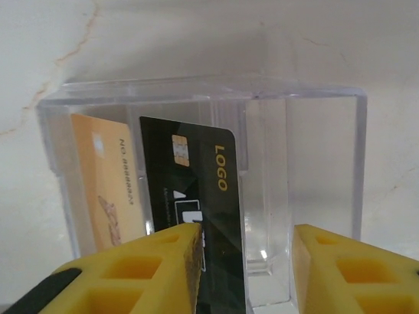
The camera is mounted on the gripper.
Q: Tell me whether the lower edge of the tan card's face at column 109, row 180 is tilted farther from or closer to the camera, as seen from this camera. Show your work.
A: Normal (right, down, forward): [-0.58, 0.26, -0.77]
Result: Farther.
